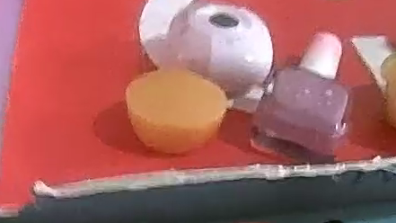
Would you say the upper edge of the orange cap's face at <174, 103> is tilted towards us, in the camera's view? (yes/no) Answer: no
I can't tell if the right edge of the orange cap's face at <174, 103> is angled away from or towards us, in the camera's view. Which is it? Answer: away
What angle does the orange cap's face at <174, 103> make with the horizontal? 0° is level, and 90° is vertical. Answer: 5 degrees
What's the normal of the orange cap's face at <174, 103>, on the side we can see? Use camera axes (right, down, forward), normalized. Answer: x=0.16, y=-0.77, z=-0.62
